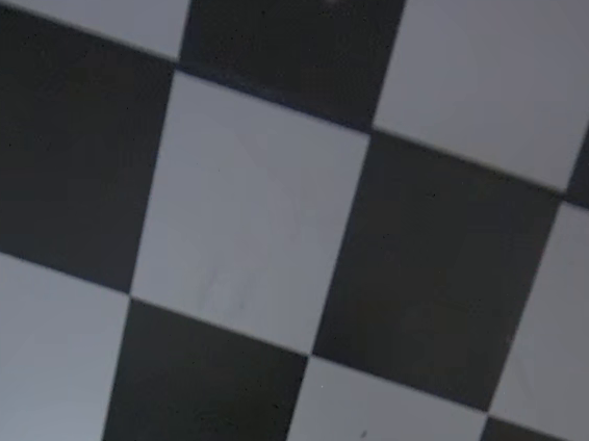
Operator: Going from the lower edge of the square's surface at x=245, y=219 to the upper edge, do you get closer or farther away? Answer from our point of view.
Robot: farther away
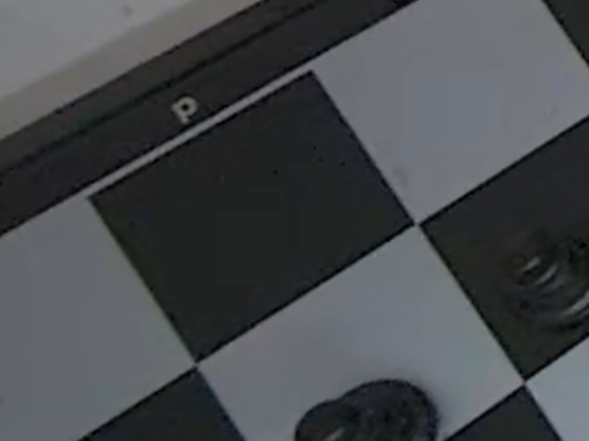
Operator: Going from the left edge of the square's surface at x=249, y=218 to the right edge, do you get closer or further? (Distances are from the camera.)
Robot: closer
